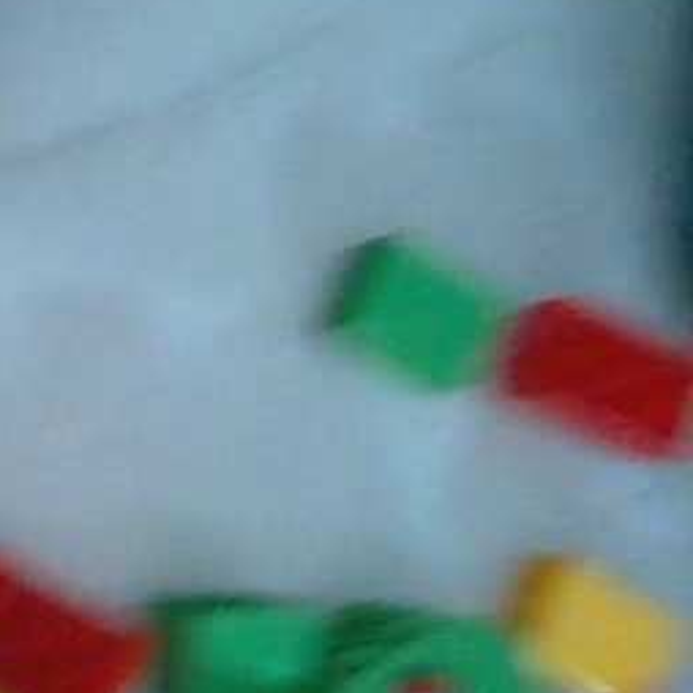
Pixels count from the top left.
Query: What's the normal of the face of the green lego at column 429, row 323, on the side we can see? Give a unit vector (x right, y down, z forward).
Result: (0.54, -0.05, -0.84)
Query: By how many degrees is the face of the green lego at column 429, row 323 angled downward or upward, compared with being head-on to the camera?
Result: 5 deg upward
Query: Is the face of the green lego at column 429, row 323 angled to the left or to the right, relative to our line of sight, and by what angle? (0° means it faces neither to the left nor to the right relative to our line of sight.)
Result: 36 deg to the right
